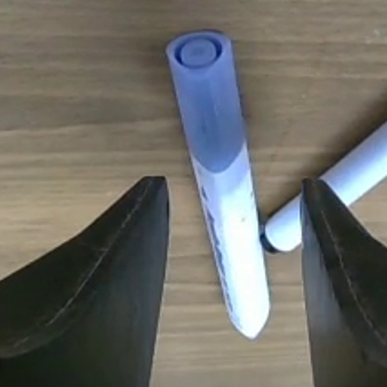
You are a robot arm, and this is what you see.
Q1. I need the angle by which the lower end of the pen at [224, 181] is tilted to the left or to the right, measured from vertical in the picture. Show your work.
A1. Ends: lower [255, 336]; upper [194, 31]
Result: To the right by 11 deg

